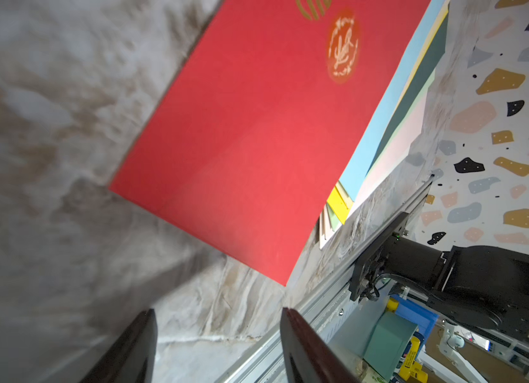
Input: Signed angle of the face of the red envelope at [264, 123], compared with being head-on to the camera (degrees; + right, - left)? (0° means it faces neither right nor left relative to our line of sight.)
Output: 44
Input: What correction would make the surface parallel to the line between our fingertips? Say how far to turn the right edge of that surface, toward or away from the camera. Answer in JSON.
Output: {"turn": "toward", "degrees": 33}
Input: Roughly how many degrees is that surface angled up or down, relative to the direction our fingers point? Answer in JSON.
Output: {"direction": "up", "degrees": 6}
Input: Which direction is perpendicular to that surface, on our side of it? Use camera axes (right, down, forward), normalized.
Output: (0.70, 0.27, -0.66)
